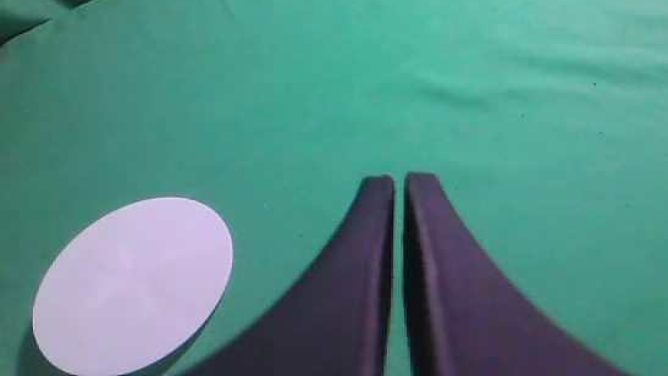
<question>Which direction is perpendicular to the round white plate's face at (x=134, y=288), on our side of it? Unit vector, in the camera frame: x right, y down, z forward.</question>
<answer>(-0.20, -0.60, -0.77)</answer>
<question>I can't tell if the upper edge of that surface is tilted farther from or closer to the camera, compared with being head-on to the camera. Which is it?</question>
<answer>Farther from the camera.</answer>
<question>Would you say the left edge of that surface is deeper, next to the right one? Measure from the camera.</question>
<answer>Yes.</answer>
